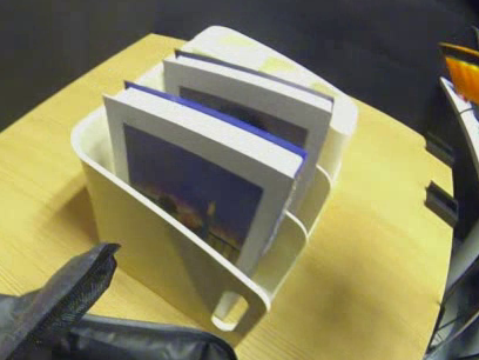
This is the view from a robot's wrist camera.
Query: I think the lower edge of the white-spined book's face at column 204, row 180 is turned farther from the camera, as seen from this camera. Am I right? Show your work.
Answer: Normal (right, down, forward): [-0.48, 0.54, -0.69]
Result: Yep.
